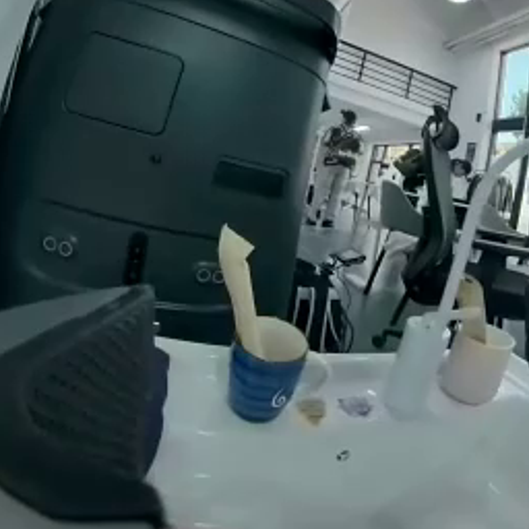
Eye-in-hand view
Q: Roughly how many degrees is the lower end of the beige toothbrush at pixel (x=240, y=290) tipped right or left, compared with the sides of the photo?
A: Right by 11°
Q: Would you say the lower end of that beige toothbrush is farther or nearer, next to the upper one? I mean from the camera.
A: Farther
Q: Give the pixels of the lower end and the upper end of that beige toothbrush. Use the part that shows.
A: (x=254, y=358) and (x=229, y=225)
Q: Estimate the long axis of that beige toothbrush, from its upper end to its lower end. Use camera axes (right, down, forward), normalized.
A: (0.14, 0.89, 0.44)
